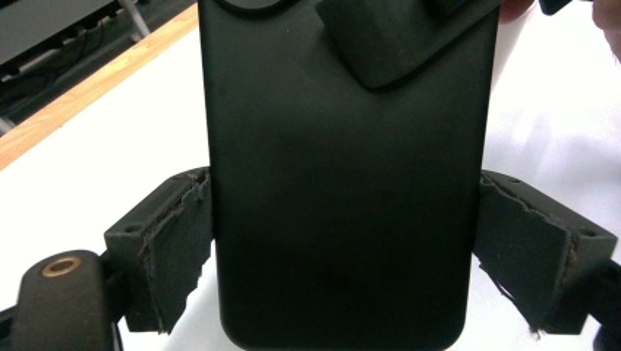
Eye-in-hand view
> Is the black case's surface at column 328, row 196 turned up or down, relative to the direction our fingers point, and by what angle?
up by 10°
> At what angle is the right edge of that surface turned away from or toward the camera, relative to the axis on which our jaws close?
toward by 2°
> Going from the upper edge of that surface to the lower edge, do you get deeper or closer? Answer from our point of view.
deeper
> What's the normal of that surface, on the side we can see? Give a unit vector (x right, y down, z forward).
(-0.04, 0.13, -0.99)
